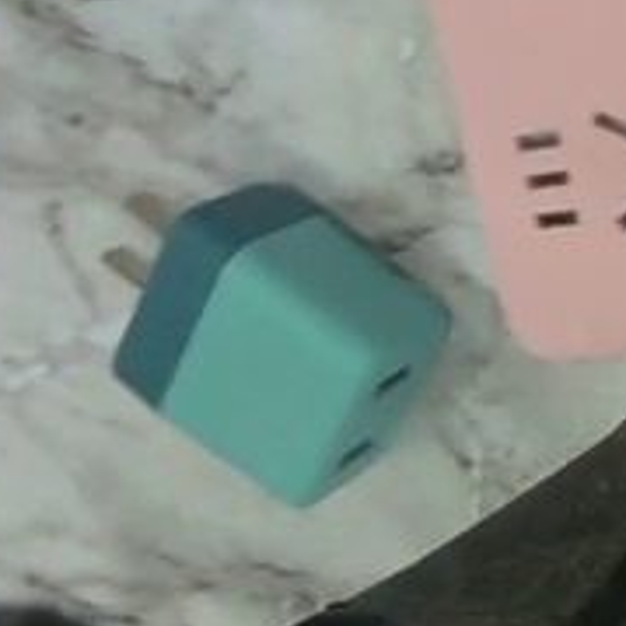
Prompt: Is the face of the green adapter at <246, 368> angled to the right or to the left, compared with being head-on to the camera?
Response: to the left

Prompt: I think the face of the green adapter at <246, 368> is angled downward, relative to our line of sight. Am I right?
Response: yes

